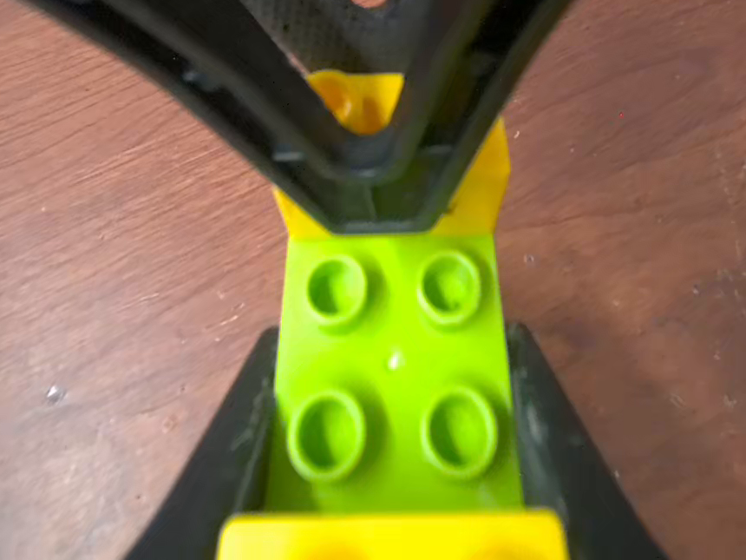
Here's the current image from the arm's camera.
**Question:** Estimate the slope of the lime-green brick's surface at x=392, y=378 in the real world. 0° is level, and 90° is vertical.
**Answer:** 7°

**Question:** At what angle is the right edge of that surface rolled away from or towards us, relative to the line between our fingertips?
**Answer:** 0°

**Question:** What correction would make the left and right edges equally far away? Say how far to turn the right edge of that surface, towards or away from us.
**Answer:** turn it 1° away from us

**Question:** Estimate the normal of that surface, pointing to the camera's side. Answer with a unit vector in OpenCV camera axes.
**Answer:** x=-0.05, y=-0.21, z=-0.98

